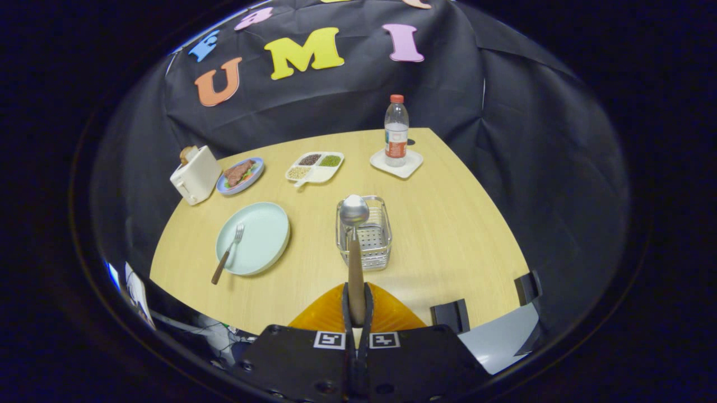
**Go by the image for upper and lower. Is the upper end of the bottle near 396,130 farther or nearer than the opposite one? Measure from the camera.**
Nearer

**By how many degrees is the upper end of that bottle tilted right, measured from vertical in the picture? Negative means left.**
1

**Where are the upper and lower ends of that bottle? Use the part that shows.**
396,94 and 394,166

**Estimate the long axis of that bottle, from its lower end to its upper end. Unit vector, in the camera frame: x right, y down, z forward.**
x=-0.06, y=-0.77, z=-0.64

